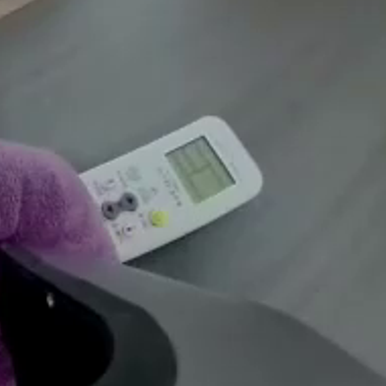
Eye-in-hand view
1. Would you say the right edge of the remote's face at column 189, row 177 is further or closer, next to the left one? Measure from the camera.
further
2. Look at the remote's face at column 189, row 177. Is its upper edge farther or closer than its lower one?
farther
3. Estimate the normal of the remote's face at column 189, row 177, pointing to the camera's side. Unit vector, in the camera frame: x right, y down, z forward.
[0.47, -0.34, -0.82]
